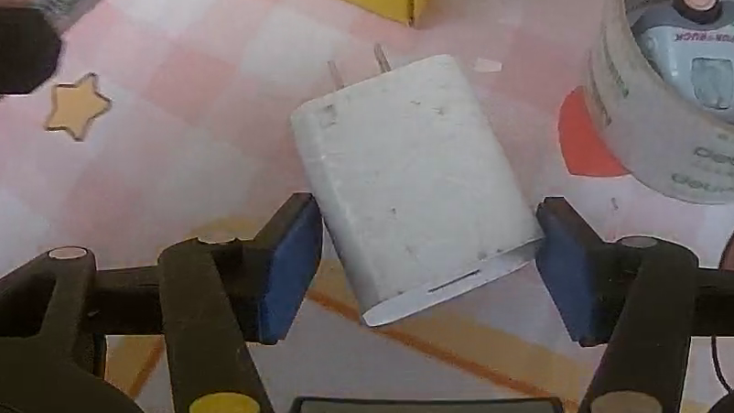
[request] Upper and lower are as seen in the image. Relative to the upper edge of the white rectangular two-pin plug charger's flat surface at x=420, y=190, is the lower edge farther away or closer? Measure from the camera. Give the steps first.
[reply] Normal (right, down, forward): (-0.09, -0.32, -0.94)
Result: closer
